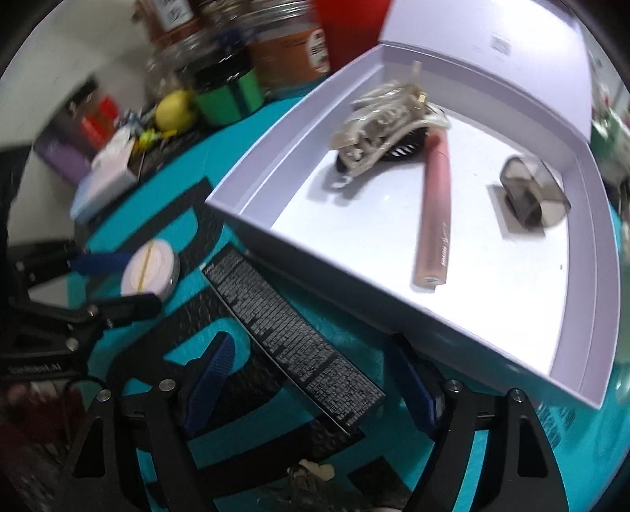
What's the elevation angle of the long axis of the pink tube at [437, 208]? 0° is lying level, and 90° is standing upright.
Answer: 2°.
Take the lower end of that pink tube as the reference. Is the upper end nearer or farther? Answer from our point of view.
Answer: Farther.
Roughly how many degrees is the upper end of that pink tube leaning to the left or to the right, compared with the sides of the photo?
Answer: Right by 4°.
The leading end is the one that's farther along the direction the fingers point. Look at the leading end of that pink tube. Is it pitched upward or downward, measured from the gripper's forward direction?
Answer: Up.
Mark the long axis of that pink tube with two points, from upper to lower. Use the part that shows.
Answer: [437, 129] and [427, 287]
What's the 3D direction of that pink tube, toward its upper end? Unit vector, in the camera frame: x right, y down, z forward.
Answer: [0.30, -0.91, 0.30]
